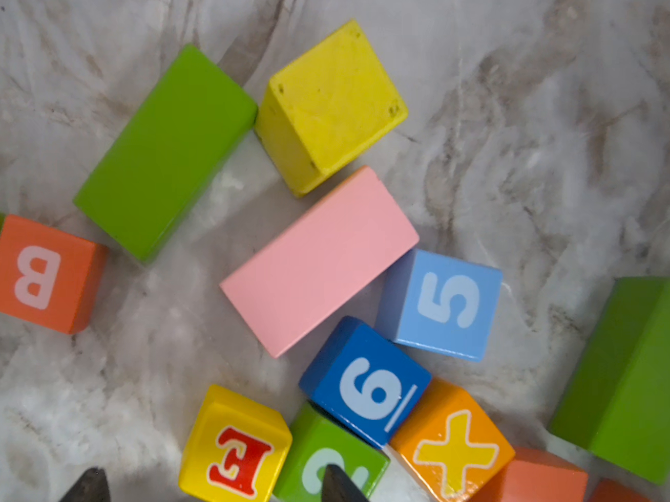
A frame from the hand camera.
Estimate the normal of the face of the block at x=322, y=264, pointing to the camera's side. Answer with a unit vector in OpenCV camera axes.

(0.38, -0.01, -0.92)

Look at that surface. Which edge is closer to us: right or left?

left

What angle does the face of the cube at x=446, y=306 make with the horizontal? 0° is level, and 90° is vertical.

2°

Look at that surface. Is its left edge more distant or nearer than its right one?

nearer

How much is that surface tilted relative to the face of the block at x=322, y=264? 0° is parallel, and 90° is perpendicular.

2°

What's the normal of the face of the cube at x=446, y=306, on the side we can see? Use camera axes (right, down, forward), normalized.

(0.38, -0.05, -0.92)

